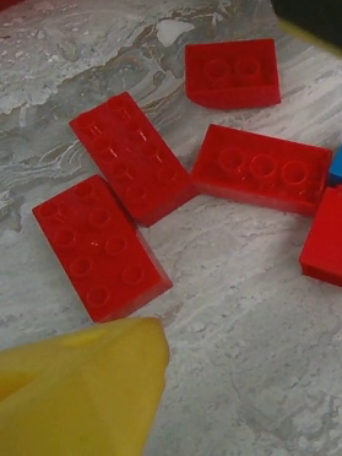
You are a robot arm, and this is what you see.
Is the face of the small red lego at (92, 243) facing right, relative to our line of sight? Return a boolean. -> False
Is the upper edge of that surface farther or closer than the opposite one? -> Farther
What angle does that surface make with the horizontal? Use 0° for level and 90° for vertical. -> 1 deg
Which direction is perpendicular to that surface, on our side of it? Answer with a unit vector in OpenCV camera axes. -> [-0.26, -0.27, -0.93]
